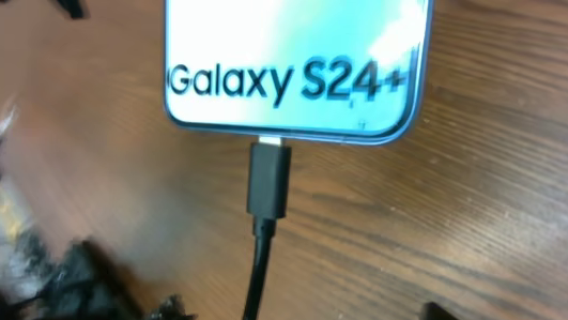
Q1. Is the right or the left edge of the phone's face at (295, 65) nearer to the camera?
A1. Right.

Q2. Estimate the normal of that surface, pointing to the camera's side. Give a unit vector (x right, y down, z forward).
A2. [-0.47, 0.01, -0.88]

